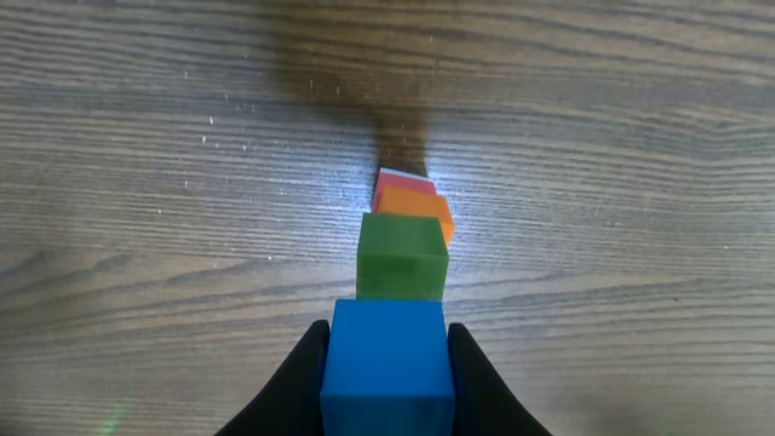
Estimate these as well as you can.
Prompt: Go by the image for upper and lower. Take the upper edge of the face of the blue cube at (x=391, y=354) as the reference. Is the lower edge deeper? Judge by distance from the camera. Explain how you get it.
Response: Normal (right, down, forward): x=0.05, y=-0.81, z=-0.58
Result: no

